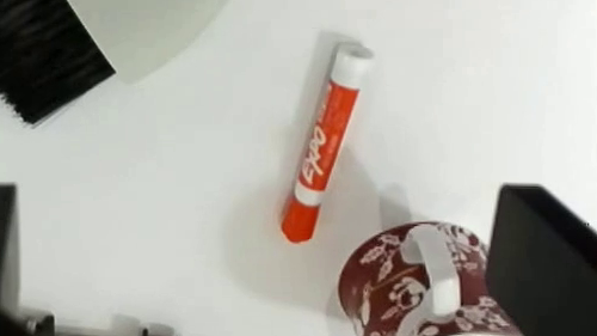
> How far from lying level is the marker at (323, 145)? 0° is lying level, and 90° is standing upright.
2 degrees
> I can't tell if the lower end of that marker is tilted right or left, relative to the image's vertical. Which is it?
left
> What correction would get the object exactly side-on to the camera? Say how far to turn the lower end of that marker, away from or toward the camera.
turn it toward the camera by 27 degrees
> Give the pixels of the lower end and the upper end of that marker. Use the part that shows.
(290, 241) and (357, 47)
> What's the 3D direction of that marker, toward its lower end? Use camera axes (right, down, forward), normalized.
x=-0.27, y=0.84, z=0.48
